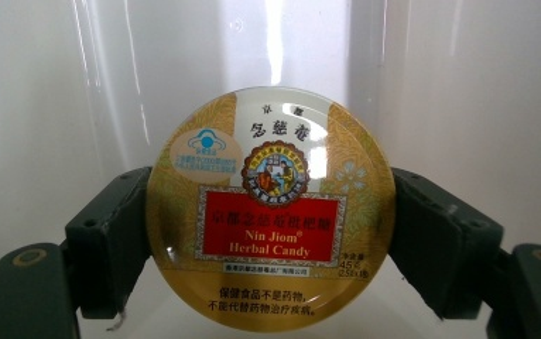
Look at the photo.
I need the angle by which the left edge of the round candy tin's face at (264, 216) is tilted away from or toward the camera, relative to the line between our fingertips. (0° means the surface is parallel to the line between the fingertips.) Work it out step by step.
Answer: Normal (right, down, forward): x=0.13, y=0.16, z=-0.98
Line between the fingertips: x=0.99, y=0.01, z=0.10
Result: 2 deg toward
